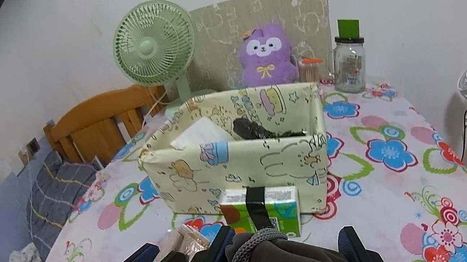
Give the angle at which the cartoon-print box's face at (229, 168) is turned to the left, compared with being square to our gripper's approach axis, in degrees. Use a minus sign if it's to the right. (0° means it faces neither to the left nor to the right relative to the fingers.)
2
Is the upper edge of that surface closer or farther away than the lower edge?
Closer.
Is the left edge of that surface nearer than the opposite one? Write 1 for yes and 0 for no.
0
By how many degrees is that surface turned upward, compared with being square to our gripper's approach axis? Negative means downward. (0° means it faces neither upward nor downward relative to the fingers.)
-27
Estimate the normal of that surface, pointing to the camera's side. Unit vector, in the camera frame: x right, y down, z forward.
[-0.23, 0.50, -0.83]
